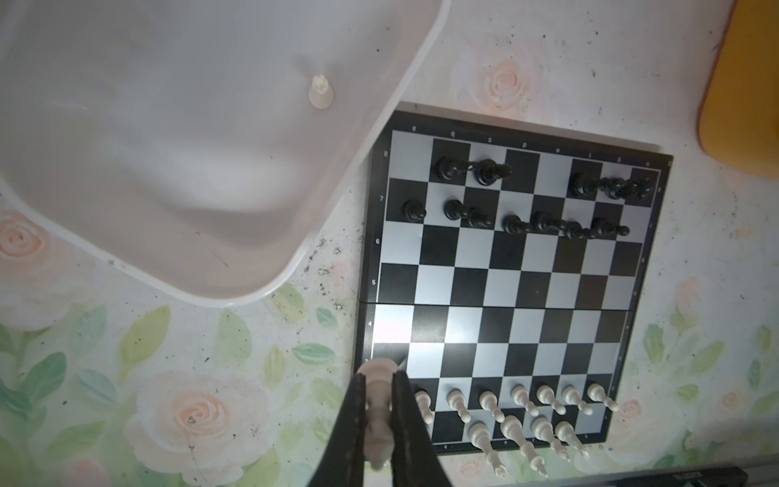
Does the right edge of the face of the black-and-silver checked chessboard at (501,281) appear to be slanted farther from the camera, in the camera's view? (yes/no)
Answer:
Yes
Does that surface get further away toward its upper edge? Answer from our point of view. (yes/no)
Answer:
No
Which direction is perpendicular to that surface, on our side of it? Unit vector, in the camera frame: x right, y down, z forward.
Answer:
(0.20, 0.19, -0.96)
